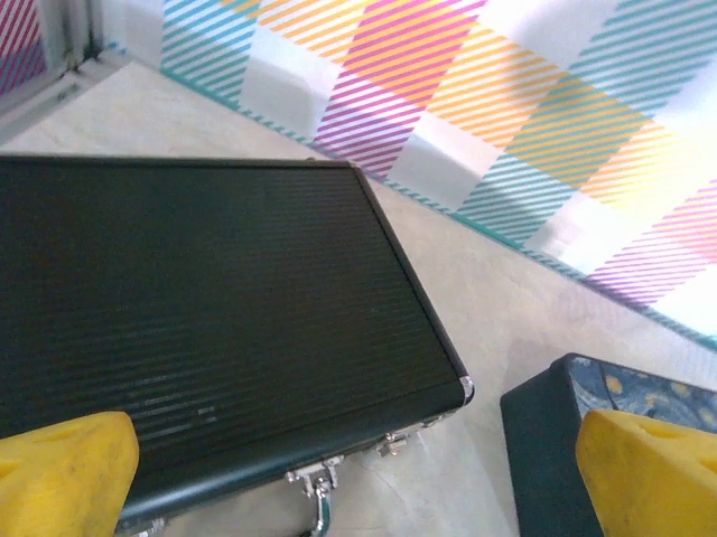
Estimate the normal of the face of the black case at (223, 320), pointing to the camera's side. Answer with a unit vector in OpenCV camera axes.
(0.37, -0.57, -0.74)
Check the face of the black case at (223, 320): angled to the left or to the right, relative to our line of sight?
Right
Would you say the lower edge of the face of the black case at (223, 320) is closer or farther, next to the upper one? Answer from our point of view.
Closer
